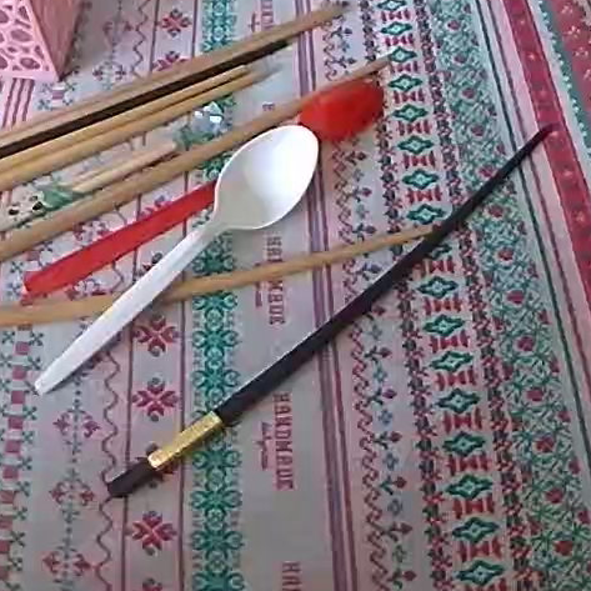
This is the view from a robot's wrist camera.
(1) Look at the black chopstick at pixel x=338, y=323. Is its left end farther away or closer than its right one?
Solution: closer
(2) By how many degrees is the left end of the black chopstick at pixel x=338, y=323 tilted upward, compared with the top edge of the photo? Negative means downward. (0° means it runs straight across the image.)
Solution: -40
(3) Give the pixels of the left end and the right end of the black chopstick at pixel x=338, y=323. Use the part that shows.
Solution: x=109, y=493 and x=548, y=127
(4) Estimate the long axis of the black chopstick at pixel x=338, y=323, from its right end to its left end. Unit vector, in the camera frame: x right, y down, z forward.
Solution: x=-0.75, y=0.62, z=-0.24
